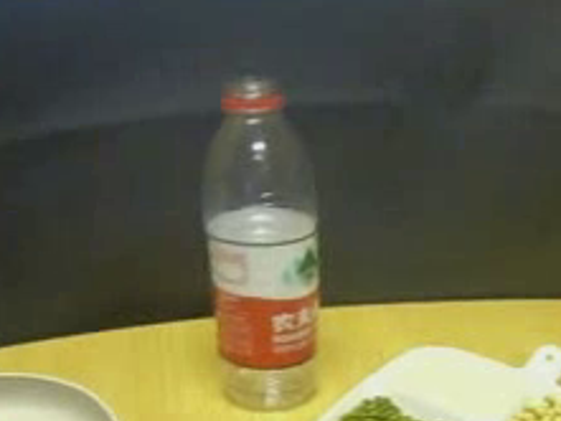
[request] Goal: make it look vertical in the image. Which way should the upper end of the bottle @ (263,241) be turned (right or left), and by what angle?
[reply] Turn it right by 4 degrees
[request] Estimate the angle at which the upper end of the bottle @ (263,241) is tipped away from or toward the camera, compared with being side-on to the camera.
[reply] Toward the camera by 13 degrees
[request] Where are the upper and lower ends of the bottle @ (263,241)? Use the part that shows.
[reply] (250,79) and (271,407)
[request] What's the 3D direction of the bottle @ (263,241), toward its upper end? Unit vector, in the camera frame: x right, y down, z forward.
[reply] [-0.03, -0.98, -0.18]
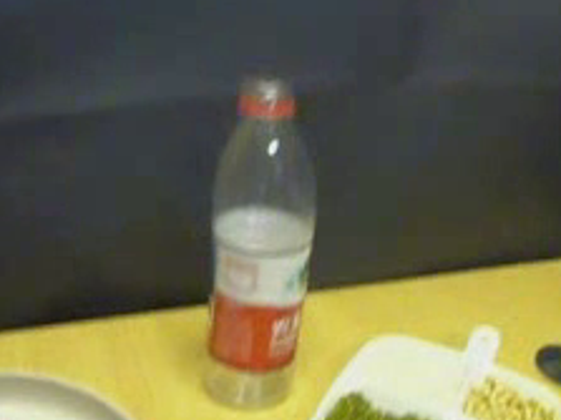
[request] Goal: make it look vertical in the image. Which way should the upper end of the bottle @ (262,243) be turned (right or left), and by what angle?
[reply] Turn it left by 3 degrees
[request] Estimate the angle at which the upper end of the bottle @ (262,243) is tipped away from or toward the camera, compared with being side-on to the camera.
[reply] Toward the camera by 17 degrees
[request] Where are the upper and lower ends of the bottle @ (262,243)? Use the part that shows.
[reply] (264,78) and (246,407)
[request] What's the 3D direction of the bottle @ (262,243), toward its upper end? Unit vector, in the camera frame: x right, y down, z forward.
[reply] [0.06, -0.97, -0.23]
